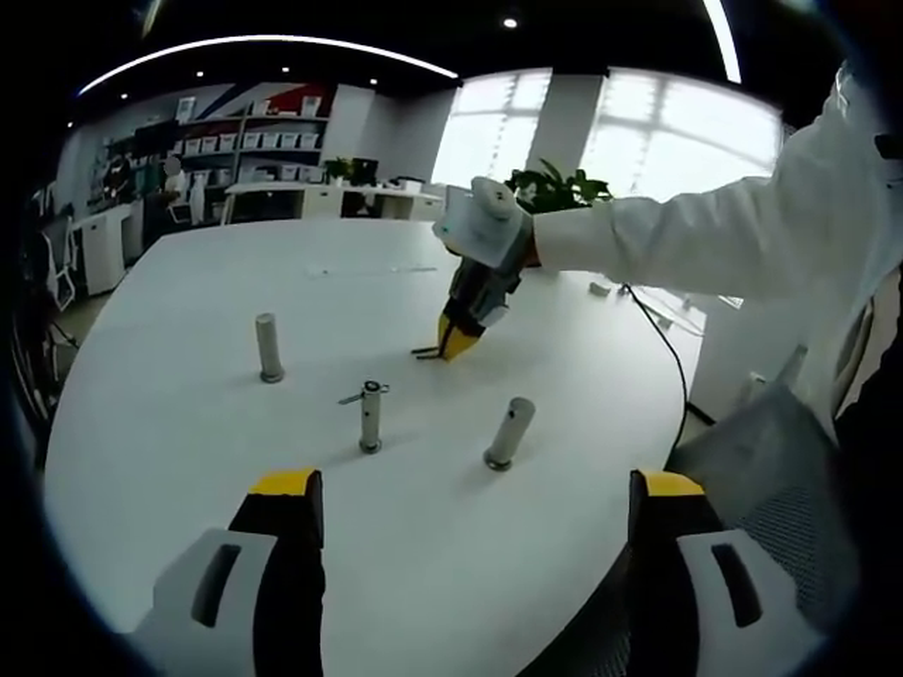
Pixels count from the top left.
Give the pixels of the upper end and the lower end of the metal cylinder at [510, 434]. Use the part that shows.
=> [527, 399] and [493, 469]
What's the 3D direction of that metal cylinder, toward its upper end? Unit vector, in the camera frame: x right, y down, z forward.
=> (0.21, -0.86, -0.47)
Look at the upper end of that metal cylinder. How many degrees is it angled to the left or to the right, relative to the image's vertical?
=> 26° to the right.
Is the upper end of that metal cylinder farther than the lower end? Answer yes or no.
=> No.
